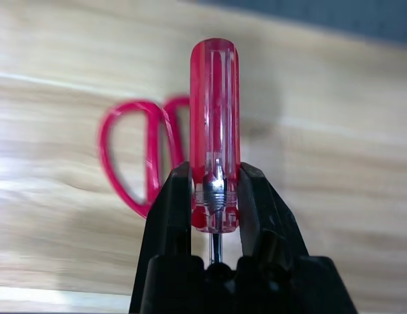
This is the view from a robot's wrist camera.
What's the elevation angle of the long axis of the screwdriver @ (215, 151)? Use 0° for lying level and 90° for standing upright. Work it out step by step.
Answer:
Ends: upper (217, 38); lower (213, 261)
Axis, lower to upper (right, down, forward): x=0.03, y=-0.99, z=0.17
Up: x=0.17, y=-0.23, z=-0.96
Result: 4 deg
